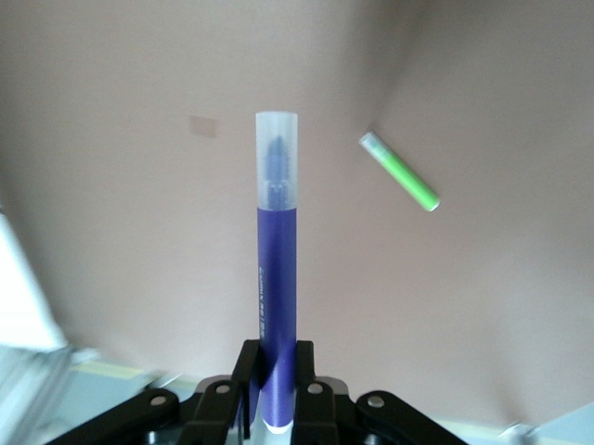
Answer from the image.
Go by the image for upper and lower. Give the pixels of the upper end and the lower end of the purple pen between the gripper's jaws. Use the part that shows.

column 276, row 111 and column 279, row 433

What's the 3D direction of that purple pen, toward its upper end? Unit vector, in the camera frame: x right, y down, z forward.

[0.00, -0.98, -0.17]

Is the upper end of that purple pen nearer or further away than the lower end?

Nearer.

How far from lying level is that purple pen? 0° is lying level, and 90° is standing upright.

33°.

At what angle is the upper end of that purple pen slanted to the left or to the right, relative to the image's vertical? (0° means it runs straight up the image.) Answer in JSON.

{"direction": "left", "degrees": 1}

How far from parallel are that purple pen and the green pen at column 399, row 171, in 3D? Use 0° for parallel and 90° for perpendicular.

52°.

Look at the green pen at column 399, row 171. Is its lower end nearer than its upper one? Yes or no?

No.

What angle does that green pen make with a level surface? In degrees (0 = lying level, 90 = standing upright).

2°.

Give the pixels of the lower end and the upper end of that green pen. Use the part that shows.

column 435, row 207 and column 364, row 135

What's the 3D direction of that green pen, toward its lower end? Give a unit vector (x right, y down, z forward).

[0.73, 0.56, 0.39]

